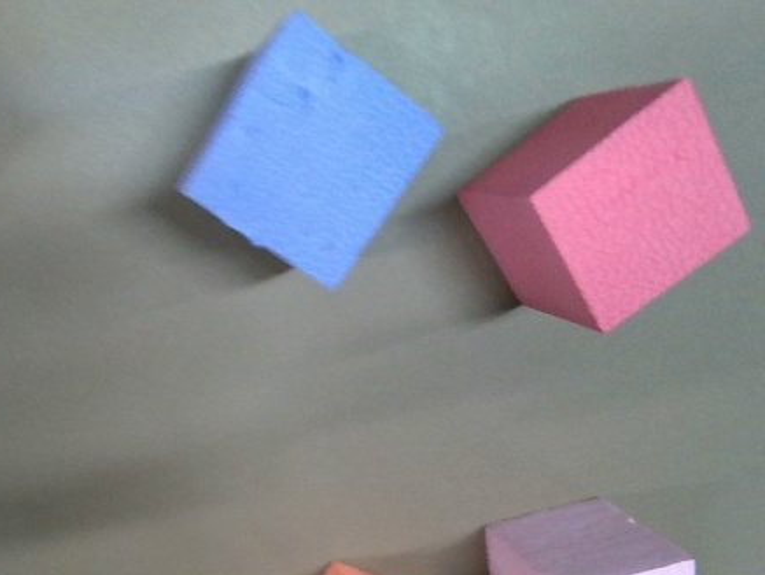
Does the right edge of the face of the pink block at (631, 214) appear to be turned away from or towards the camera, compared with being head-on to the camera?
Away from the camera

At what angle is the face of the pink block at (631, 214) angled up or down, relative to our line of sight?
Down by 6 degrees

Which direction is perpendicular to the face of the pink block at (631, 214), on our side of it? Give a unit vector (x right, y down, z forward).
[0.31, 0.14, -0.94]

